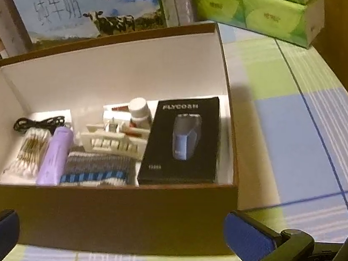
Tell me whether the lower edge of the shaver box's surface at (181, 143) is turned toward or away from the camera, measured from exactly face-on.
toward
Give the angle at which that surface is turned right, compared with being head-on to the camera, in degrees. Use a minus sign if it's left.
-10
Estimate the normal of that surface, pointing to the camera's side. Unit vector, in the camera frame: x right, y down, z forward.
x=-0.15, y=-0.71, z=-0.69
